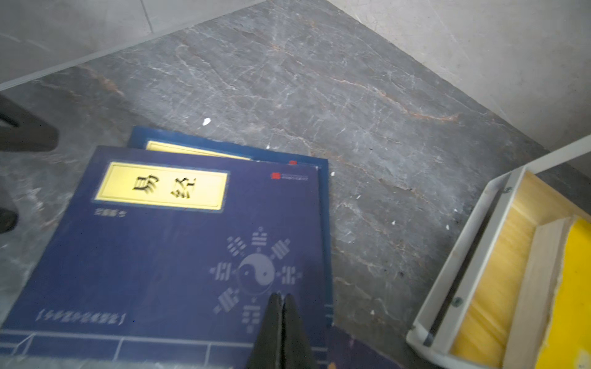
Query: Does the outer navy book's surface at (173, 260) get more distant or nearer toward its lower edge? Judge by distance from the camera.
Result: nearer
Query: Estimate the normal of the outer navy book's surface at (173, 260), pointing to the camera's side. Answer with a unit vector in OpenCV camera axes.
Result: (0.12, -0.51, -0.85)
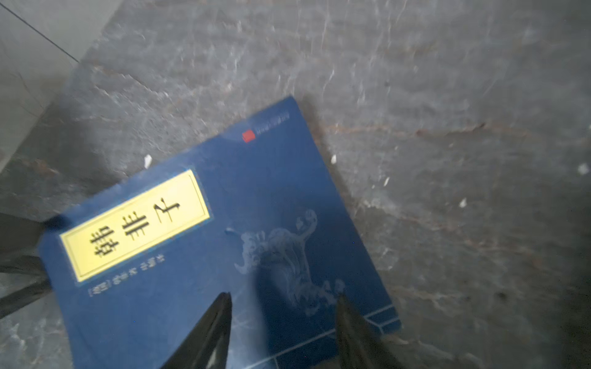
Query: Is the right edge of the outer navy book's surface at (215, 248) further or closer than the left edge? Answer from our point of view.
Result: closer
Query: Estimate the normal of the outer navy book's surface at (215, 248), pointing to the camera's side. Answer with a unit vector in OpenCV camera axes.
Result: (-0.10, -0.20, -0.97)
